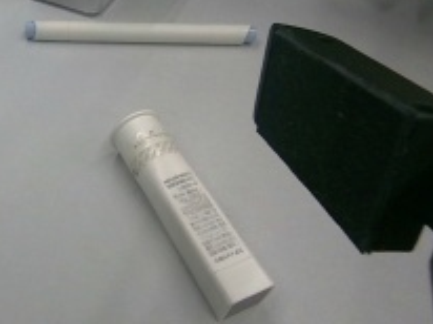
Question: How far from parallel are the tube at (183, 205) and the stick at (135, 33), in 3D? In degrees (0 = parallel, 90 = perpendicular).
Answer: 63°

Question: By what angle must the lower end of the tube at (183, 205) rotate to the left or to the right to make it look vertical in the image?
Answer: turn it left by 34°

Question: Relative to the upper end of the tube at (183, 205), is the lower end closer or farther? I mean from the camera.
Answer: closer

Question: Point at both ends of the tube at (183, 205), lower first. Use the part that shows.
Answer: (249, 304) and (126, 120)

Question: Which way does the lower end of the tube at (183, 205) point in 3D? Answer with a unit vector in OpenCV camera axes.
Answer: x=0.55, y=0.74, z=-0.38

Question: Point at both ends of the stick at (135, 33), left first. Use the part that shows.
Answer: (26, 30) and (253, 36)

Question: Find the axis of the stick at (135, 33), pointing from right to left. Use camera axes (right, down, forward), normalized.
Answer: x=-0.97, y=-0.02, z=-0.24

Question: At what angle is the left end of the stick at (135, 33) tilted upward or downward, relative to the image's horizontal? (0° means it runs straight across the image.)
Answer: up by 2°

